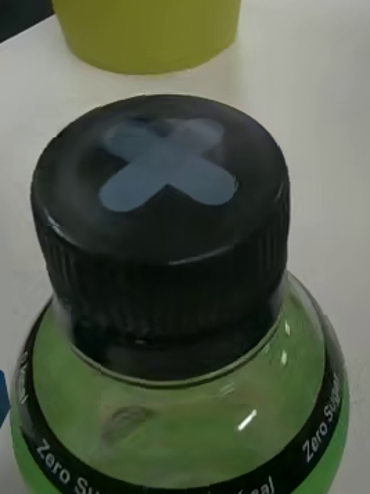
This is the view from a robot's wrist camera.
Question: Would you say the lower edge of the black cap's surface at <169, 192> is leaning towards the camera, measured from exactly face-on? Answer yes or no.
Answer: yes

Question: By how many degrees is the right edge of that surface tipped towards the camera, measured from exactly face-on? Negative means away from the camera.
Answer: 5

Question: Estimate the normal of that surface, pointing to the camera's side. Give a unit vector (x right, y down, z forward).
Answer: [-0.04, -0.62, -0.78]

